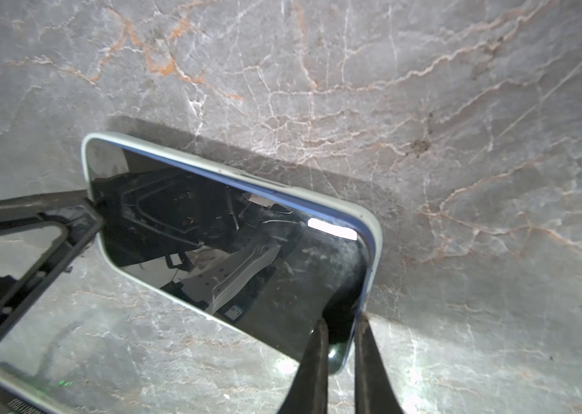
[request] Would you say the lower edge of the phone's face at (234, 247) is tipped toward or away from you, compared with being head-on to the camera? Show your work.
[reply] Normal (right, down, forward): (-0.47, 0.28, -0.84)
Result: Away
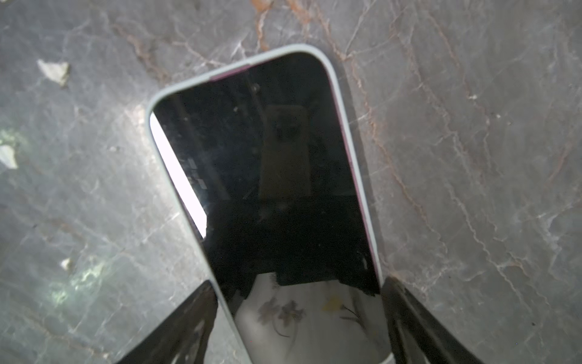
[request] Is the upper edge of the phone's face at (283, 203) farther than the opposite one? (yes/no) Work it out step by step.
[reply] Normal (right, down, forward): (0.03, 0.22, -0.98)
Result: No
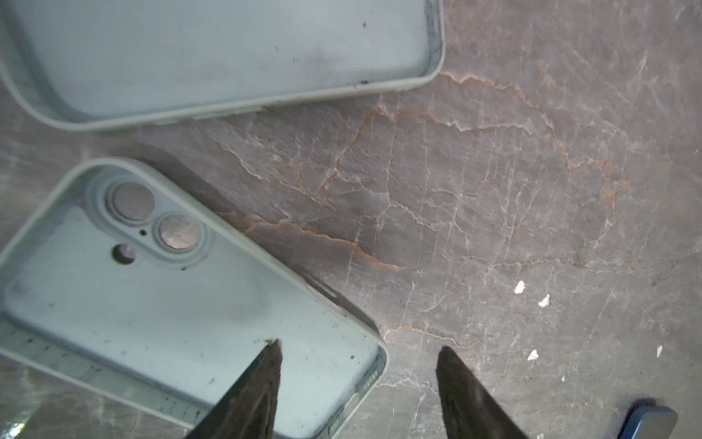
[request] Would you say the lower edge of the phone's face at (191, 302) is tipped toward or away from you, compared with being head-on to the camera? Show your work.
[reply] Normal (right, down, forward): (0.27, 0.21, -0.94)
Result: Away
